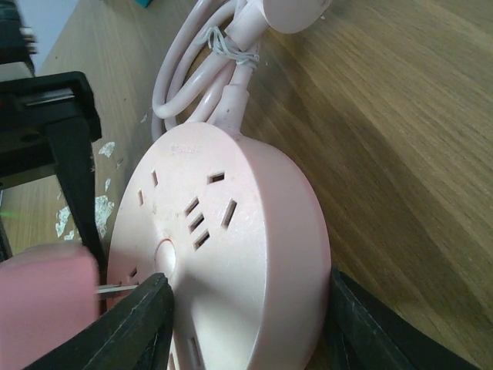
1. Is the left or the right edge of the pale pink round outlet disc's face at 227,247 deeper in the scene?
the left edge
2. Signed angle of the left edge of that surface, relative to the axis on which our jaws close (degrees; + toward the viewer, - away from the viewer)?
-44
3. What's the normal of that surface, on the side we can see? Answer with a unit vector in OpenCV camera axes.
x=-0.70, y=-0.18, z=-0.69
